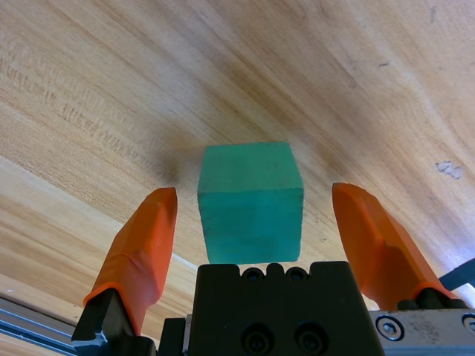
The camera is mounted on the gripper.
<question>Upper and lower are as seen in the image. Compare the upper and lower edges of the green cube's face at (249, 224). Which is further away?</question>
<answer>lower</answer>
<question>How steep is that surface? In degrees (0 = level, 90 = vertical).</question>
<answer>3 degrees</answer>
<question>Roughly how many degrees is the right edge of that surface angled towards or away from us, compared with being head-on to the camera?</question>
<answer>away by 4 degrees</answer>
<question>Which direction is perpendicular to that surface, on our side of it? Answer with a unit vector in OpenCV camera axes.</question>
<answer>(0.03, 0.49, -0.87)</answer>
